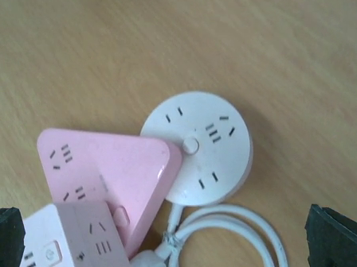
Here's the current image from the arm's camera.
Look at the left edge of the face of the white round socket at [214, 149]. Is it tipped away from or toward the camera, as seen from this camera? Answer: Away.
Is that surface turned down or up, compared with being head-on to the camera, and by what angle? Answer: Up by 10°.
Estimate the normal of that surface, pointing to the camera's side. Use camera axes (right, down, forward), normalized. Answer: [-0.27, -0.22, -0.94]
